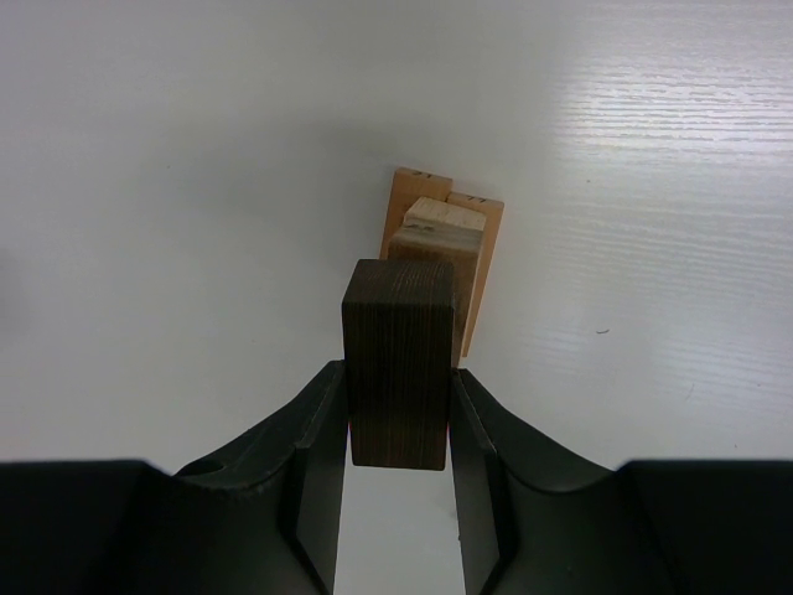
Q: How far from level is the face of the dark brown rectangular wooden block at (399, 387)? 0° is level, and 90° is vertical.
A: 7 deg
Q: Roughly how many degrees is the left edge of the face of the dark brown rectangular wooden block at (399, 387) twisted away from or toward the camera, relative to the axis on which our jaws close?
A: Away from the camera by 8 deg
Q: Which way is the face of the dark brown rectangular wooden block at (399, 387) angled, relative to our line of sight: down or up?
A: Down
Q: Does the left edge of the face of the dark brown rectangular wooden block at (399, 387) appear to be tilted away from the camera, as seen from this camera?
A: Yes
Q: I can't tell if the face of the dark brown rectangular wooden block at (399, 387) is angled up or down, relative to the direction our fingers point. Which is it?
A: Up
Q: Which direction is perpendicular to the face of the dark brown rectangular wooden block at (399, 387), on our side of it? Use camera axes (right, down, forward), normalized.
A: (-0.14, 0.44, -0.89)
